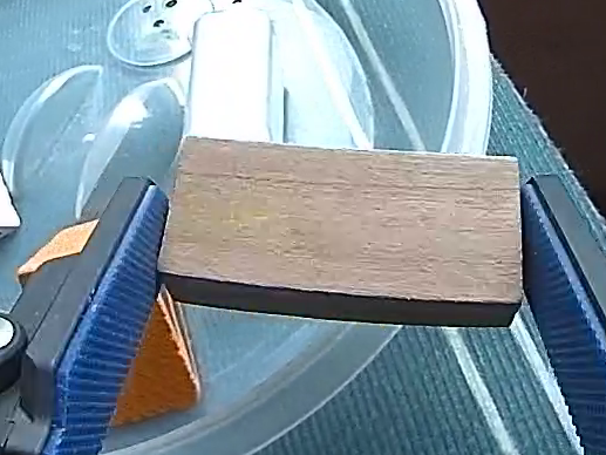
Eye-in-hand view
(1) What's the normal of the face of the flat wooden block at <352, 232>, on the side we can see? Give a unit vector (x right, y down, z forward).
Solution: [-0.08, -0.40, -0.91]
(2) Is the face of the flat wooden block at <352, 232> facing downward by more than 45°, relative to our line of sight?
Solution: nope
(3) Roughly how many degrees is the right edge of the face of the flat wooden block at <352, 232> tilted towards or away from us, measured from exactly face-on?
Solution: towards us by 1°
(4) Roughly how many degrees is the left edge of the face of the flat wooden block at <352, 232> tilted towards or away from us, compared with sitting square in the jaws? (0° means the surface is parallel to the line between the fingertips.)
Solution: away from us by 2°
